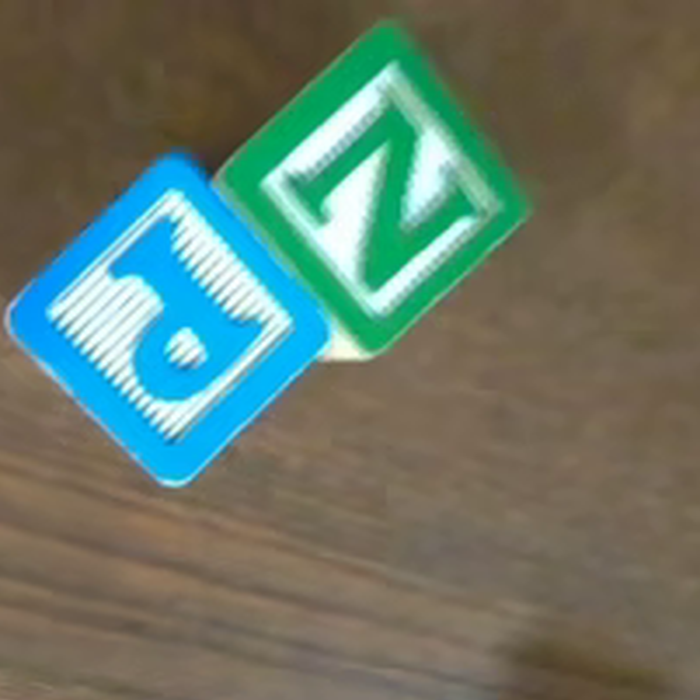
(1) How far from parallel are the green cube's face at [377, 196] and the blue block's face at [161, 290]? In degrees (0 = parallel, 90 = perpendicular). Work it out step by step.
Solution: Normal (right, down, forward): (0.21, -0.02, -0.98)
Other normal: (0.21, -0.02, -0.98)
Result: 0°
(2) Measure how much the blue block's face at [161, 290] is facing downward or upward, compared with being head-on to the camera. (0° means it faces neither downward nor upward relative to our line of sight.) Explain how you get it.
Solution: Normal (right, down, forward): (0.21, -0.02, -0.98)
Result: up by 4°
